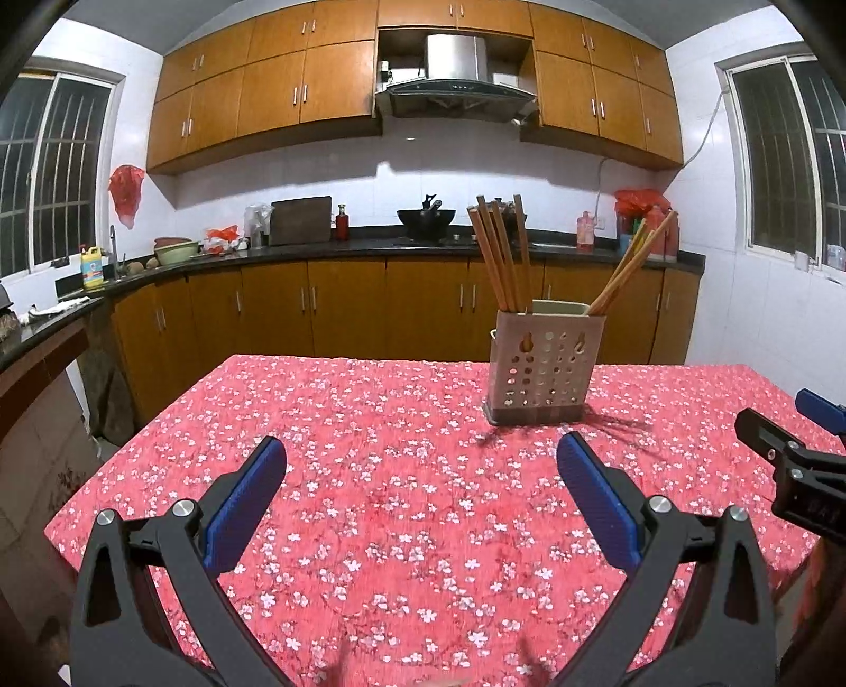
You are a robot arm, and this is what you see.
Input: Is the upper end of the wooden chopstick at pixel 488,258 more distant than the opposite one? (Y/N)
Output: N
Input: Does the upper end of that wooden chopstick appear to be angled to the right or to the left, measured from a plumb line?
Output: Left
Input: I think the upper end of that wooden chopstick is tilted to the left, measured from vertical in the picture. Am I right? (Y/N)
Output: Y
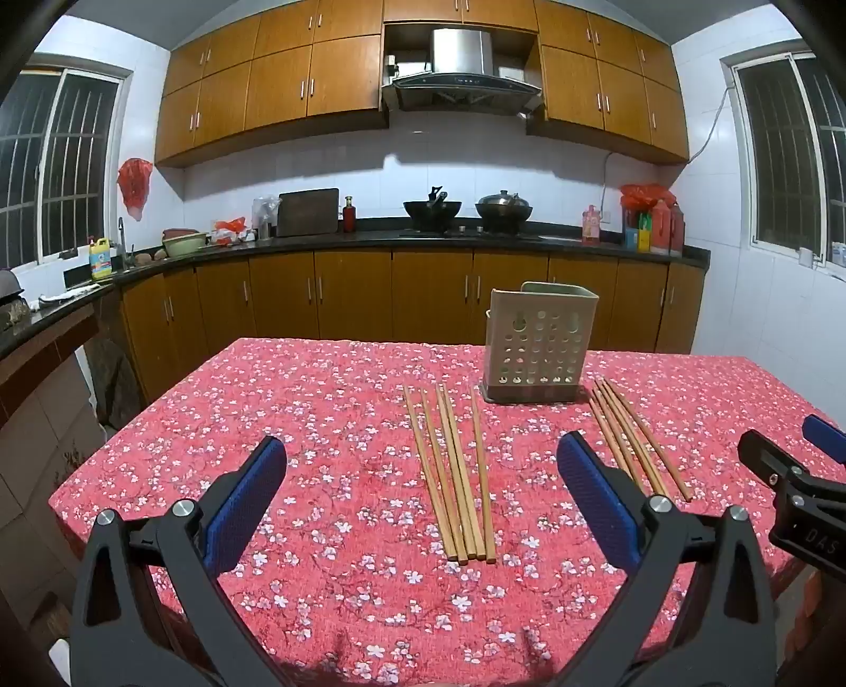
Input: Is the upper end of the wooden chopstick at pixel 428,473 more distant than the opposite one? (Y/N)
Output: Y
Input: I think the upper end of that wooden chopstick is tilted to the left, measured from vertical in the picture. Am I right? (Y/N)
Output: Y
